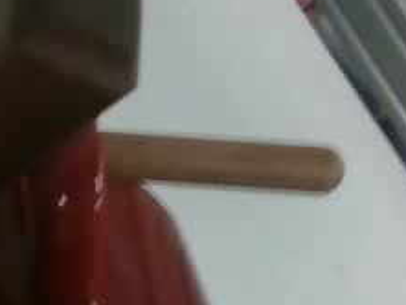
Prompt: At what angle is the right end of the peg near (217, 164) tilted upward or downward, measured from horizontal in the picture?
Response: Downward by 5 degrees

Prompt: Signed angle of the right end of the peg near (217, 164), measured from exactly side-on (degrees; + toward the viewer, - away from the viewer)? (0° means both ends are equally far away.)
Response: -7

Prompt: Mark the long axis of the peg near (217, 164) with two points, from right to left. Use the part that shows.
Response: (344, 174) and (98, 154)

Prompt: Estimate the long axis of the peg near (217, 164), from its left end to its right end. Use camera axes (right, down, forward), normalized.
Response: (0.99, 0.10, 0.11)

